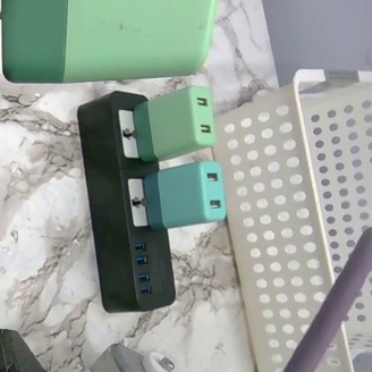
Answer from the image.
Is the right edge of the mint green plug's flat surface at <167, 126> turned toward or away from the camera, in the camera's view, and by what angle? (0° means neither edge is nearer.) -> 32 deg toward the camera
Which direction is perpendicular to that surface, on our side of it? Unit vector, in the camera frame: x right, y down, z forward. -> [-0.50, 0.01, -0.87]
